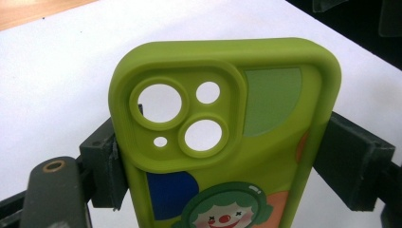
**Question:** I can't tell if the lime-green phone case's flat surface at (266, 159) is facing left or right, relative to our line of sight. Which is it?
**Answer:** right

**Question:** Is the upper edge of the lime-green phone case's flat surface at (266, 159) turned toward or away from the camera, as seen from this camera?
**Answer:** toward

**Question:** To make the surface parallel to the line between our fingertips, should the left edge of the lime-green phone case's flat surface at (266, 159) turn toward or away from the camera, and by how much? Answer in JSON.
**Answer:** {"turn": "away", "degrees": 9}

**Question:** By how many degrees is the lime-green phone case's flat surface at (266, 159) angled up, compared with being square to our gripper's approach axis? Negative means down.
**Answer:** -9

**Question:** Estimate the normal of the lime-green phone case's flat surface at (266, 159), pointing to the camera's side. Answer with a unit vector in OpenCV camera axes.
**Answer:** x=0.15, y=0.44, z=-0.88

